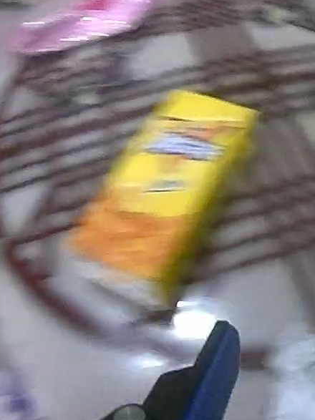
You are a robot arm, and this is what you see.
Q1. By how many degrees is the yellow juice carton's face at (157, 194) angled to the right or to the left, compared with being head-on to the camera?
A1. 11° to the left.

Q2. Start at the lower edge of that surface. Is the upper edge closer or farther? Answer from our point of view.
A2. Farther.

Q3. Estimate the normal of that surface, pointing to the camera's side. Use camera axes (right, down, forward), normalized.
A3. (-0.16, -0.56, -0.82)

